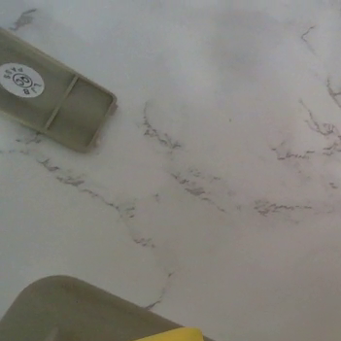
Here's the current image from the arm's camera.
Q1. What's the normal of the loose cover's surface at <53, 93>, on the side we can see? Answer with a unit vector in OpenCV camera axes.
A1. x=0.35, y=-0.29, z=-0.89

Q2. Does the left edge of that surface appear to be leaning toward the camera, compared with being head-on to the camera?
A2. Yep

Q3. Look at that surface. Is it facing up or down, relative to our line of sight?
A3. Up

